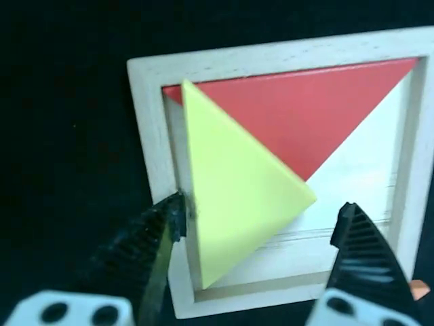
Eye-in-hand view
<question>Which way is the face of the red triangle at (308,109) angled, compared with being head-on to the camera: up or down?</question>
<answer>down</answer>
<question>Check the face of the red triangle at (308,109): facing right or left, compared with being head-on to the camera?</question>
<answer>right</answer>
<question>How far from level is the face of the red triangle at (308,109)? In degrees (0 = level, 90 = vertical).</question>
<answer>4°</answer>
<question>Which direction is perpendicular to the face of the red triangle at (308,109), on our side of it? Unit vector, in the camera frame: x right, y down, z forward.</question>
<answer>[0.15, 0.39, -0.91]</answer>
